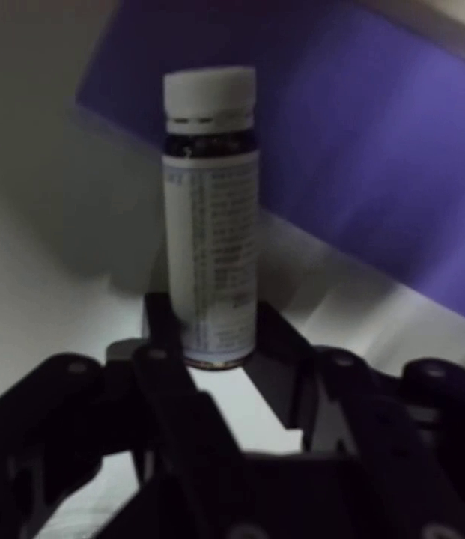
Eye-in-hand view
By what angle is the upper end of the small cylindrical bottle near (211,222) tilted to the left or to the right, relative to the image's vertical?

2 deg left

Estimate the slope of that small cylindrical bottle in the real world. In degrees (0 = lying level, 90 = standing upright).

2 deg

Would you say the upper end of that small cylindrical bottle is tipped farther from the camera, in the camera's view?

Nope

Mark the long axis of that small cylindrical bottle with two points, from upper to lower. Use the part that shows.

(206,68) and (215,369)

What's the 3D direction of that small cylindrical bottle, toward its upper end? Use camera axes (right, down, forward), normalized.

[-0.02, -0.95, -0.32]

